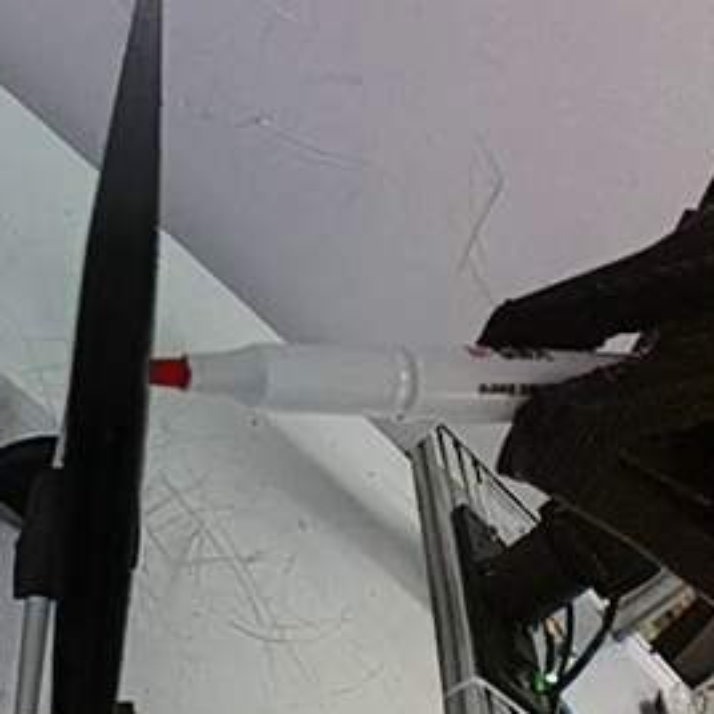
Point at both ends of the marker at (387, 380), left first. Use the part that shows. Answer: (150, 380) and (624, 377)
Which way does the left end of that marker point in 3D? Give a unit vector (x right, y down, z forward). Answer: [-0.88, -0.01, -0.48]
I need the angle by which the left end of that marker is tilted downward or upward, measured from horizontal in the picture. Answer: 0 deg.
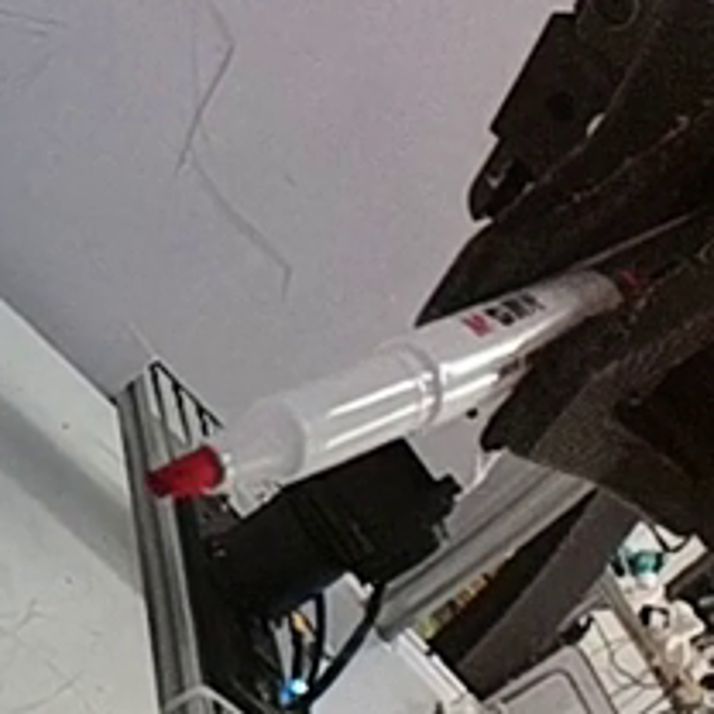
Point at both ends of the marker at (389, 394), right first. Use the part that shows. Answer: (618, 277) and (154, 498)
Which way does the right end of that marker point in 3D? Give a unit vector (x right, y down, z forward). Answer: [0.64, -0.25, 0.73]
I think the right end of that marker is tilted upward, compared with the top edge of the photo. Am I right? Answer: Yes.
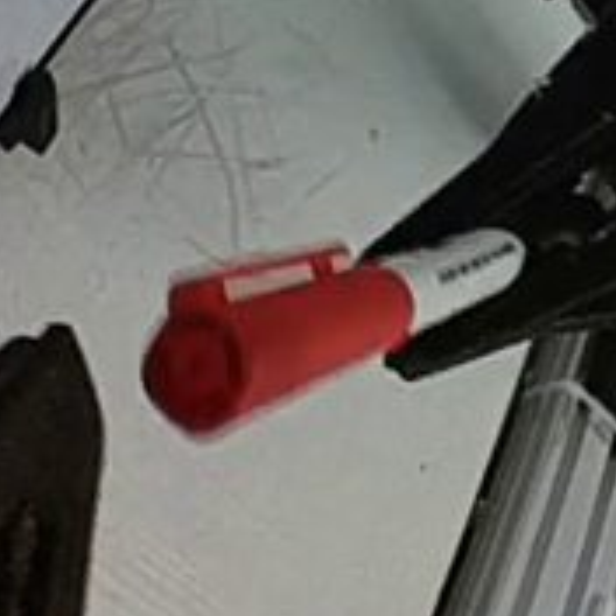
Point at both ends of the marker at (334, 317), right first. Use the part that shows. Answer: (525, 251) and (141, 376)
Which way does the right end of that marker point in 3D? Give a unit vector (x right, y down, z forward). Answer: [0.49, -0.16, 0.86]
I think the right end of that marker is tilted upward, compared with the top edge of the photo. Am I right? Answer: Yes.
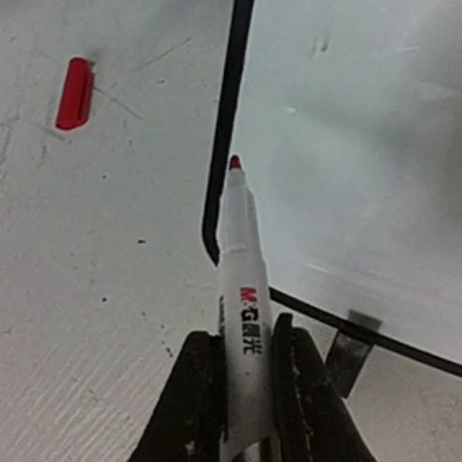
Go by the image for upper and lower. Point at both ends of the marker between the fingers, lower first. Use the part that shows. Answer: (253, 461) and (236, 157)
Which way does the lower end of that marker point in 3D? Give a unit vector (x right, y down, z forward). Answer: [0.02, 0.62, -0.78]
